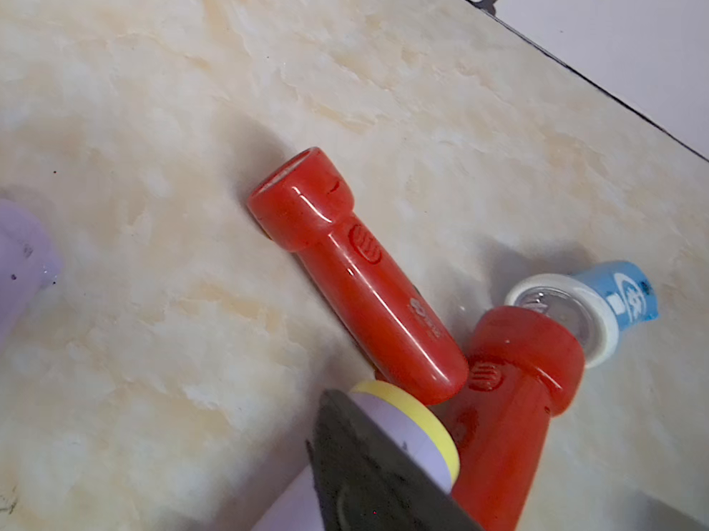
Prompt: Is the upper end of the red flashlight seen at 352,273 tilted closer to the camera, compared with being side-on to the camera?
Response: yep

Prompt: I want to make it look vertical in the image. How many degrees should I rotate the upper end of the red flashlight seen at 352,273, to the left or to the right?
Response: turn it 36 degrees right

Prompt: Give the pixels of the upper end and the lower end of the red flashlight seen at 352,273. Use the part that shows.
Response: 277,169 and 445,400

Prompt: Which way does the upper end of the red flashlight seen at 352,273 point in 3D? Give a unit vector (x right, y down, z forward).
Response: x=-0.53, y=-0.77, z=-0.34

